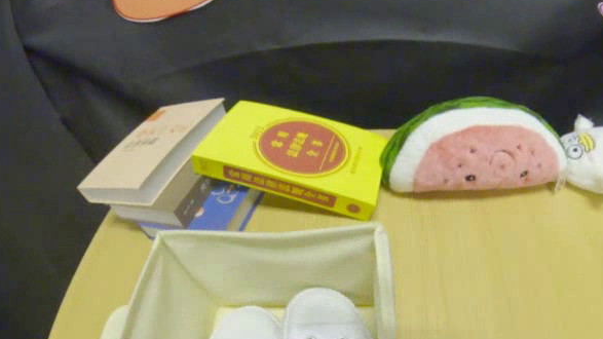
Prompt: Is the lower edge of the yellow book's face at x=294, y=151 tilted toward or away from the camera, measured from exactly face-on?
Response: Toward the camera

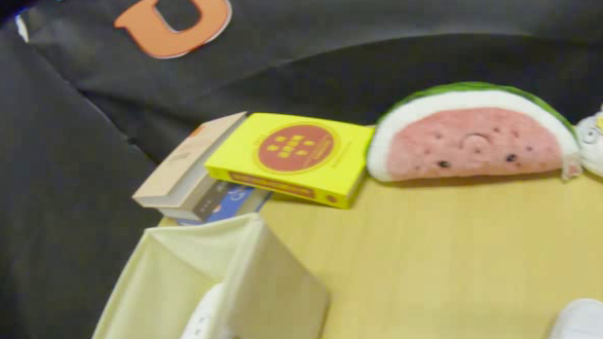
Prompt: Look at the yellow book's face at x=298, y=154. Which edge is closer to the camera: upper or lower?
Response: The lower edge

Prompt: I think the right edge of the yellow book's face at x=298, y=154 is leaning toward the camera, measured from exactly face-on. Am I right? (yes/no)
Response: Yes

